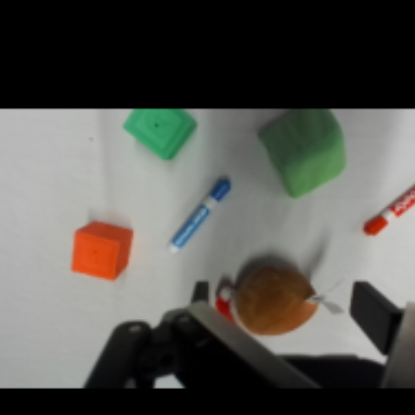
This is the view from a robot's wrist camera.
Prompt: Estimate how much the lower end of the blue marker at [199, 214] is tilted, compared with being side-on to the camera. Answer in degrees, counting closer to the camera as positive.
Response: -9

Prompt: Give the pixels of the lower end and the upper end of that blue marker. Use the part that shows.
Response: [170, 248] and [229, 180]

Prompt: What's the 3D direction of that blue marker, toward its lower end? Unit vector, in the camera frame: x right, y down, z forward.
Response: (-0.65, 0.75, 0.12)

